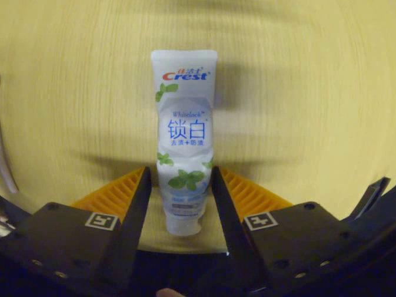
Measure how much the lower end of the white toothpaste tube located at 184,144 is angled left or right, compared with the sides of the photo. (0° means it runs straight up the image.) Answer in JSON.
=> {"direction": "none", "degrees": 0}
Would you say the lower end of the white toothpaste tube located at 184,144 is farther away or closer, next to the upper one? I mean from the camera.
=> farther away
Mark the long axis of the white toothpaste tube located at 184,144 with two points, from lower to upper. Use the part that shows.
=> 184,237 and 183,49
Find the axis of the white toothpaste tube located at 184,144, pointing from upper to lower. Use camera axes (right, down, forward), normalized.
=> (-0.01, 0.94, 0.35)
